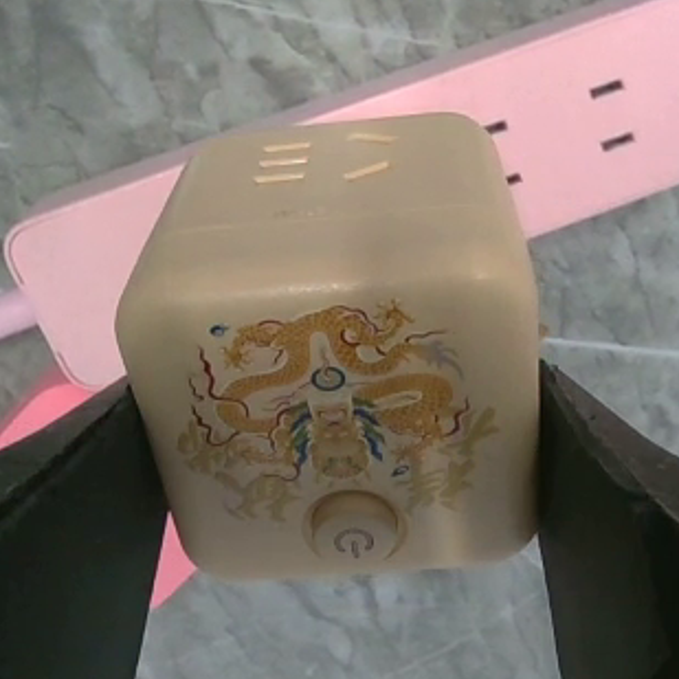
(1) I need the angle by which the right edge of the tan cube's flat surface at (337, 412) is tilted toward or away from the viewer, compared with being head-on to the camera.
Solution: toward by 3 deg
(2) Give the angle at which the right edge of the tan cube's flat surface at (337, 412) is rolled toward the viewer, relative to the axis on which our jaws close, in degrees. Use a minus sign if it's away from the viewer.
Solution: -1
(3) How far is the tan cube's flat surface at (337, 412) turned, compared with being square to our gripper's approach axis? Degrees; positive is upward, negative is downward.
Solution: 23
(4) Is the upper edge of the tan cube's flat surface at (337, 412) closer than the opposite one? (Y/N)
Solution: Y
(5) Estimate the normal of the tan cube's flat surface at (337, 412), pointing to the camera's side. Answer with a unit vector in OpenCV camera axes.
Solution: x=-0.04, y=0.52, z=-0.85
